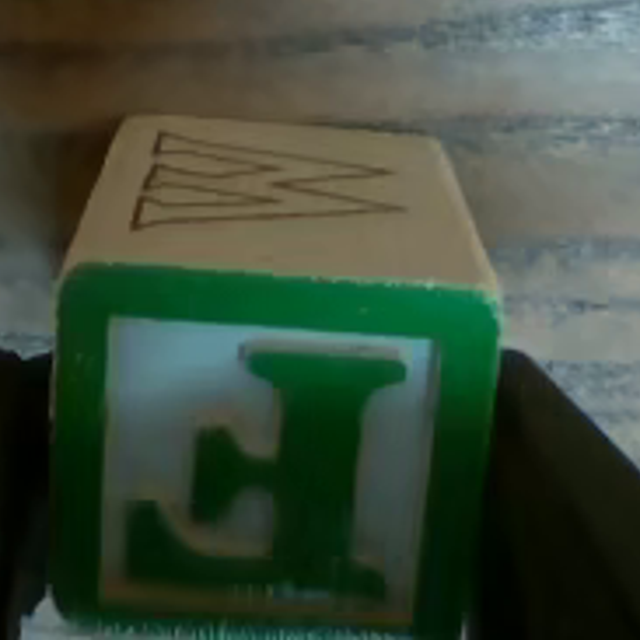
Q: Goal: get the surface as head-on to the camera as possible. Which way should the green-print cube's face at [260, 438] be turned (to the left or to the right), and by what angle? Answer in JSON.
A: {"turn": "none", "degrees": 0}
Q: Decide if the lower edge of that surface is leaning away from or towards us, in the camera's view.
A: Away.
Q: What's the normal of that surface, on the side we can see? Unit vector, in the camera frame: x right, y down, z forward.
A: x=0.05, y=0.37, z=-0.93
